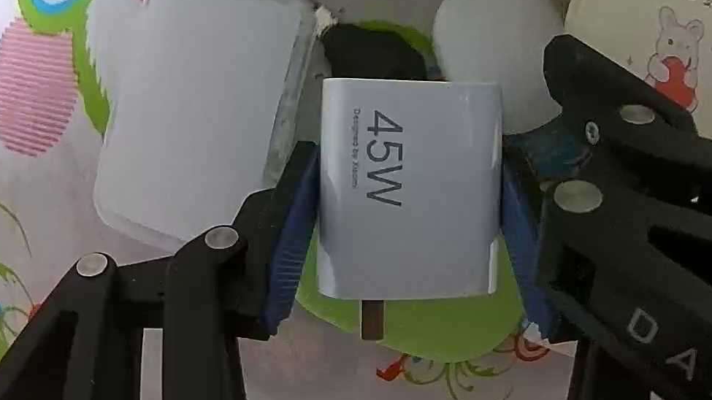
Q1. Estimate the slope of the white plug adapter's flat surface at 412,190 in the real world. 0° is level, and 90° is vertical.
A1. 5°.

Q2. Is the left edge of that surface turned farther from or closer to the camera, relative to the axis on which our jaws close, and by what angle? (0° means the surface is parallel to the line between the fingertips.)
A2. Closer to the camera by 1°.

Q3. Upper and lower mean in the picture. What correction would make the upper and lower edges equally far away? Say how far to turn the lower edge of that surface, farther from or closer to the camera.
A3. Turn it closer to the camera by 7°.

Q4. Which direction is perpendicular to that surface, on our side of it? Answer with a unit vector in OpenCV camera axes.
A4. (-0.08, 0.14, -0.99)

